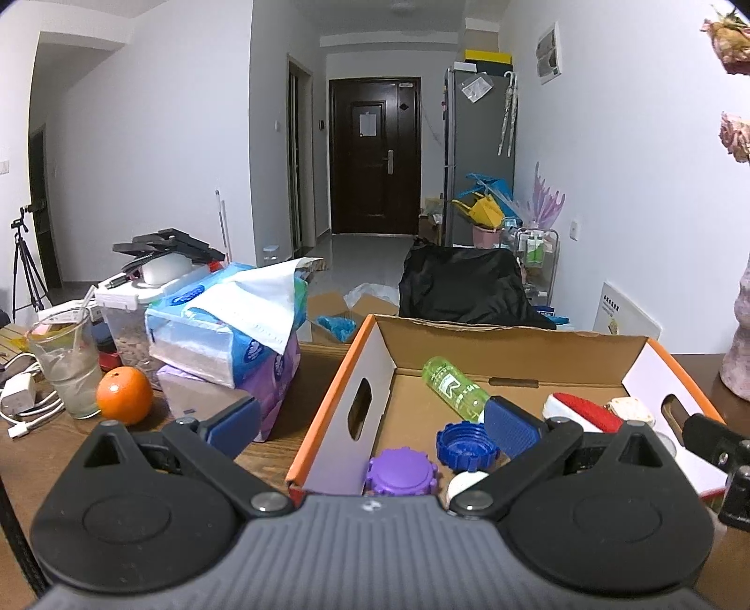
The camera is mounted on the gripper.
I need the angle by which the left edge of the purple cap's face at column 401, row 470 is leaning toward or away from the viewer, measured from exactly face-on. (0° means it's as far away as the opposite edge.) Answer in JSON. {"direction": "away", "degrees": 1}
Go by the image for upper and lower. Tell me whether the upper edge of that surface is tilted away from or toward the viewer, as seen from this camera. away
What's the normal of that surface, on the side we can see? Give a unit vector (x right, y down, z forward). (-0.06, -0.93, -0.37)
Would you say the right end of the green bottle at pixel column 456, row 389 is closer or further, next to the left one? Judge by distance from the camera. closer
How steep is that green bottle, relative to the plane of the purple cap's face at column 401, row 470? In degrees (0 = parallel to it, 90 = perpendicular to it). 5°
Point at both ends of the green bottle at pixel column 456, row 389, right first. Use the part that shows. column 486, row 417 and column 426, row 361
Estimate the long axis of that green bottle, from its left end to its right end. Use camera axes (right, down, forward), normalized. (0.43, 0.39, -0.82)
